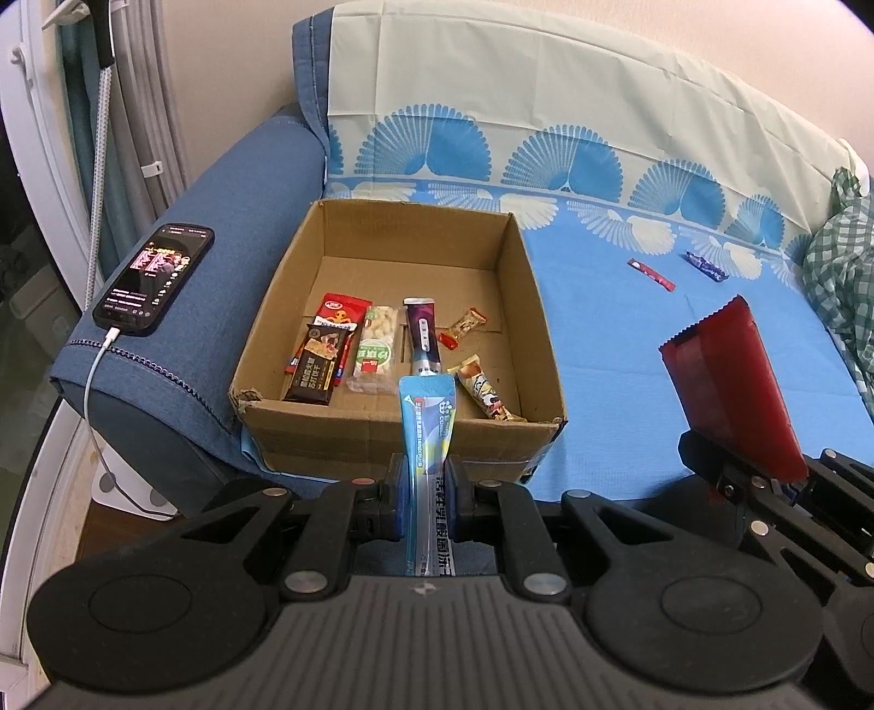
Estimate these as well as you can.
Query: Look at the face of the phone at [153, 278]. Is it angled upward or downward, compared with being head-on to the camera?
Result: Up.
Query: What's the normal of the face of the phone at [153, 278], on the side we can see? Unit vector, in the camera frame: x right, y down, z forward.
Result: (0.27, -0.63, -0.73)
